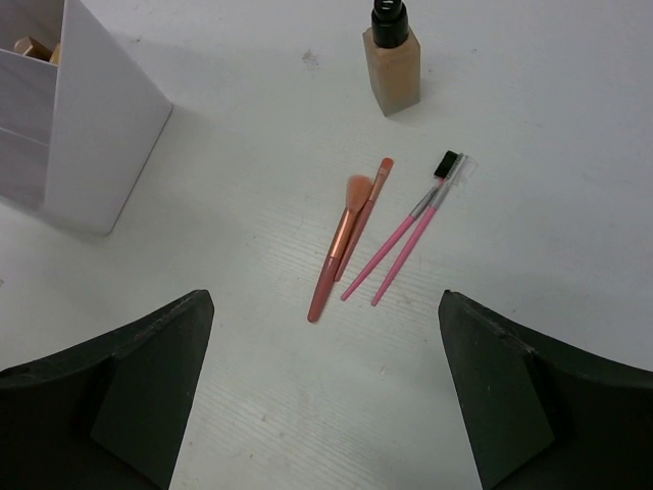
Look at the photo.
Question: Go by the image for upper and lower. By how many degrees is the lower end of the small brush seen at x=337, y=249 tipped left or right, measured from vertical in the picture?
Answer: 20 deg left

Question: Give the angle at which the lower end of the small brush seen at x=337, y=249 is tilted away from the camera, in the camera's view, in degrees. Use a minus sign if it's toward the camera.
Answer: -6

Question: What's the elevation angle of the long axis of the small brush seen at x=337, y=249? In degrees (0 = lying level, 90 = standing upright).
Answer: 4 deg

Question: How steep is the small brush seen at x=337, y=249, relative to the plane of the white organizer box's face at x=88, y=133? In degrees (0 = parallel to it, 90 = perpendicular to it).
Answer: 1 deg

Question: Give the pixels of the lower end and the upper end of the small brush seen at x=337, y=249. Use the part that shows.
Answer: x=311, y=322 and x=363, y=175

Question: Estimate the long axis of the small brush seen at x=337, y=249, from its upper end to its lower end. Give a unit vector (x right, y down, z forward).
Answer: x=-0.34, y=0.94, z=-0.10

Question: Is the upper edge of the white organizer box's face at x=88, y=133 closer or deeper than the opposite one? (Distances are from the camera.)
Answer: Closer

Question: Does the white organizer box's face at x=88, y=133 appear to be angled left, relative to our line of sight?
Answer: No

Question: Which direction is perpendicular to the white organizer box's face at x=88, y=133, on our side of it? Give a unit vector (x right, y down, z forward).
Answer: x=0.92, y=0.32, z=-0.24

